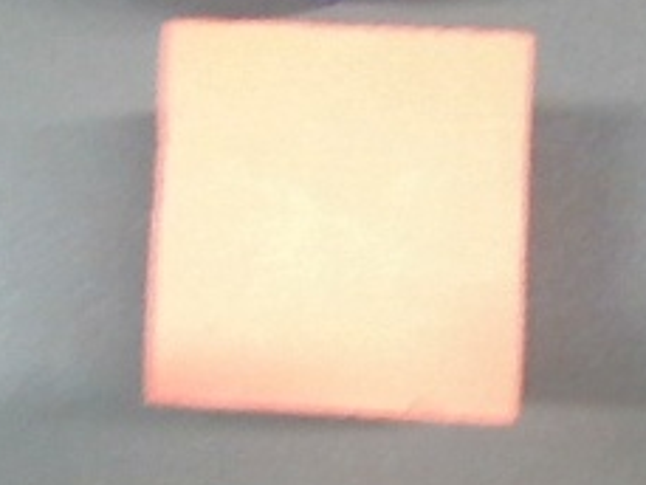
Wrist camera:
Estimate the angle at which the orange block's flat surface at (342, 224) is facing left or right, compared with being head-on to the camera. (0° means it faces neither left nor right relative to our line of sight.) 6° left.
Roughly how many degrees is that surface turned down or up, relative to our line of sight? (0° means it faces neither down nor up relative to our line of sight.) 4° up.
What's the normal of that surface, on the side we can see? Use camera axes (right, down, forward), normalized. (-0.13, -0.06, -0.99)
